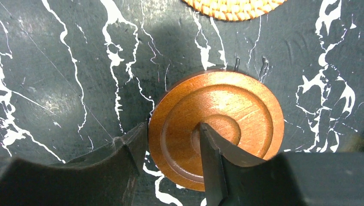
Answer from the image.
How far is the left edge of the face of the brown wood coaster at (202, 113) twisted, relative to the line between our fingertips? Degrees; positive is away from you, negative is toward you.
-2
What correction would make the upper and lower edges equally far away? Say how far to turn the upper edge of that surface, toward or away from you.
turn it 23° away from me
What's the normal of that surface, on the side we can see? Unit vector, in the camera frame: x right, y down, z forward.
x=0.05, y=0.34, z=-0.94
